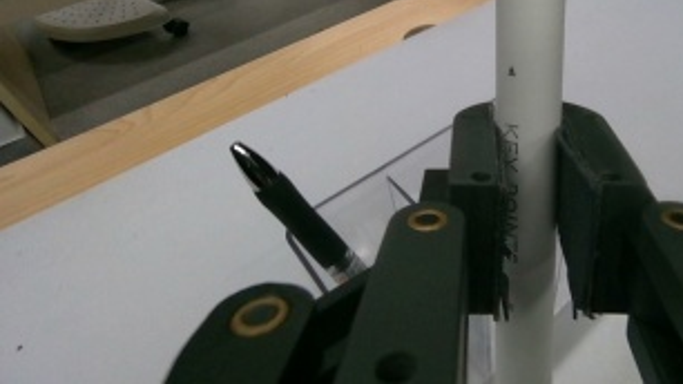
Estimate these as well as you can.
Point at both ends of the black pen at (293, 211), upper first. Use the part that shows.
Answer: (233, 143) and (352, 276)
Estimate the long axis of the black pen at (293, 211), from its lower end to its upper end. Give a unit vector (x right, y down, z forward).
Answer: x=-0.58, y=-0.72, z=-0.38
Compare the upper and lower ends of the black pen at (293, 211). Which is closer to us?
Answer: Upper.
